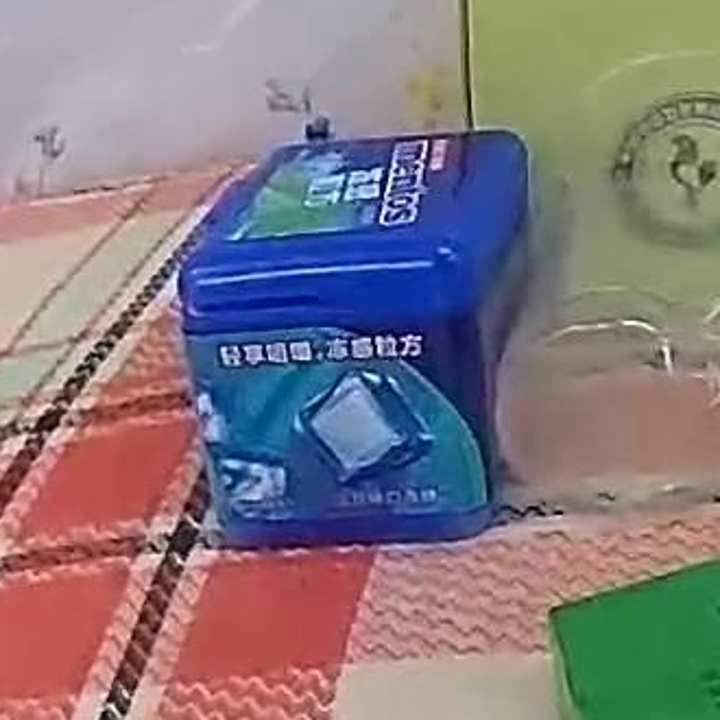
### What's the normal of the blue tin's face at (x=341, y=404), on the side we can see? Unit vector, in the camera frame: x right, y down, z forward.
(-0.26, 0.46, -0.85)

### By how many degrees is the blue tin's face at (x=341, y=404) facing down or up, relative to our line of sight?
30 degrees down

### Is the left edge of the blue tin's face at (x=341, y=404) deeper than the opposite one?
yes

